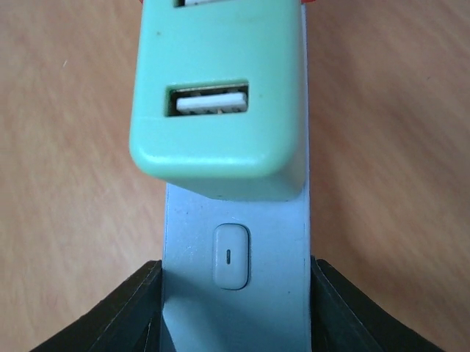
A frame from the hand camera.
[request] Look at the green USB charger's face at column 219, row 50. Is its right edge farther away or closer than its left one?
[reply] Closer
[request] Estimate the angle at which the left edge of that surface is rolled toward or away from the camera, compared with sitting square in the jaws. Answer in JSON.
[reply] {"direction": "away", "degrees": 10}
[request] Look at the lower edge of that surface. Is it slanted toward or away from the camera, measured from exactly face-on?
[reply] Toward
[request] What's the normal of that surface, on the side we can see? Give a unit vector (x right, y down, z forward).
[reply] x=-0.18, y=-0.17, z=-0.97
